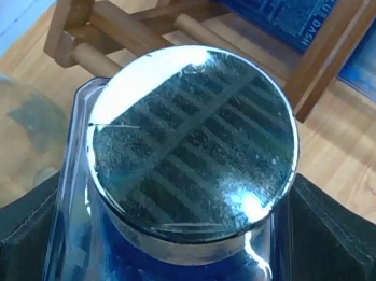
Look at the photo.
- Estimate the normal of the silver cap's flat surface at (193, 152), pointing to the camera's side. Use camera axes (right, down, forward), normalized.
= (0.02, -0.37, -0.93)
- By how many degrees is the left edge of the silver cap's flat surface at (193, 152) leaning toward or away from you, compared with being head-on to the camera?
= toward me by 2 degrees
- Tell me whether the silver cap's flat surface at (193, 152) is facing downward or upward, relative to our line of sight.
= upward
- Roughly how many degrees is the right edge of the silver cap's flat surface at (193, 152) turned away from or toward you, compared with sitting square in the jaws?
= away from me by 1 degree
